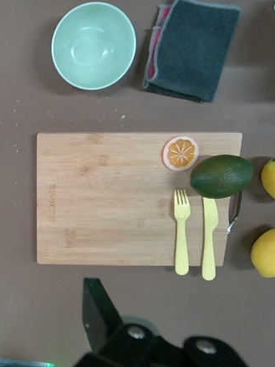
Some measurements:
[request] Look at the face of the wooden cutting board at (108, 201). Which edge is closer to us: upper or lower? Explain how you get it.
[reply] Normal (right, down, forward): (0.28, 0.27, -0.92)
Result: upper
